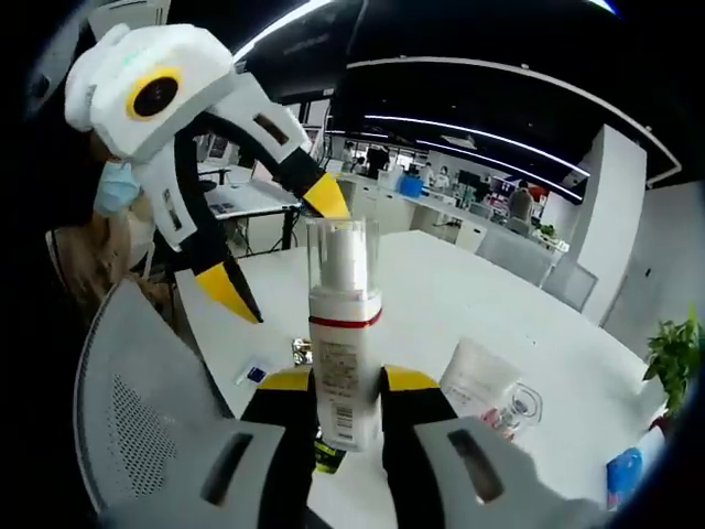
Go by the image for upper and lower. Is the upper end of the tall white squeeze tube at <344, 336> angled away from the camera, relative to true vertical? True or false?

true

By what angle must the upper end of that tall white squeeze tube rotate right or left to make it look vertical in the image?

turn it 3° right

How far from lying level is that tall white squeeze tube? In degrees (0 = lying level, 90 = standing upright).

67°

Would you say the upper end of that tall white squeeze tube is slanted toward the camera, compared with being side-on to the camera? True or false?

true

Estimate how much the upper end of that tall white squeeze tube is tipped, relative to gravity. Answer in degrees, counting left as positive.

17

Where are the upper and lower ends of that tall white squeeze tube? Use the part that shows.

<340, 218> and <351, 451>

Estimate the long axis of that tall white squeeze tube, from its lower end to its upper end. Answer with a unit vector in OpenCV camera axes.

[-0.03, -0.99, -0.12]

